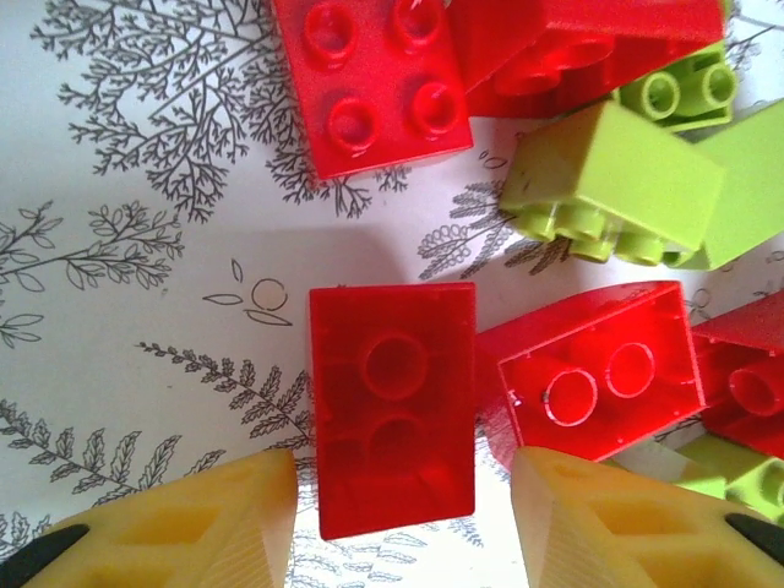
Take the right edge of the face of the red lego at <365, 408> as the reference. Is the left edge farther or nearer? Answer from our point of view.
Nearer
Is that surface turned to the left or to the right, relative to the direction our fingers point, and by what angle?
Right by 14 deg
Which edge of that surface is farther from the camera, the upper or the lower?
Lower
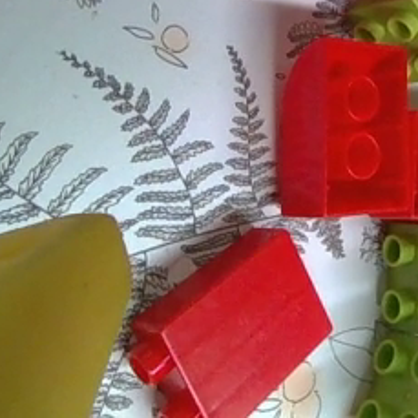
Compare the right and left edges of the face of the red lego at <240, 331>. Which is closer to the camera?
Left
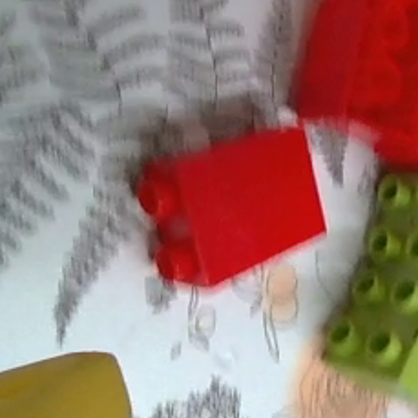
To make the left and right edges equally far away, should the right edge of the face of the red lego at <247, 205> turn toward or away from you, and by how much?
Turn it toward me by 34 deg
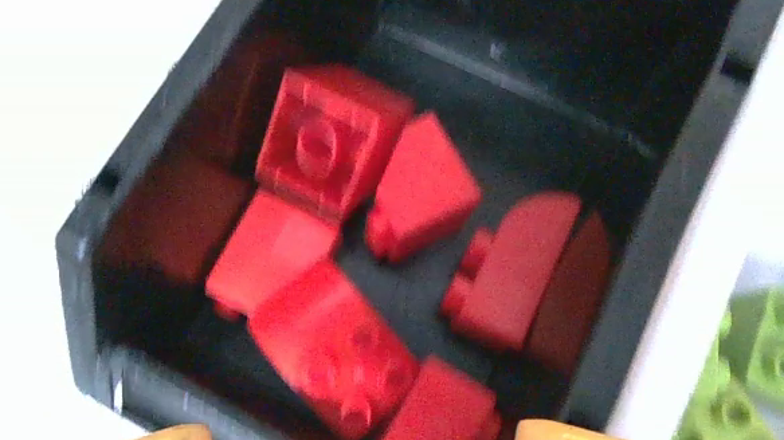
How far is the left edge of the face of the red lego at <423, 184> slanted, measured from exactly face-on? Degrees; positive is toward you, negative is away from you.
7
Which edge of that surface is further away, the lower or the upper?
Upper
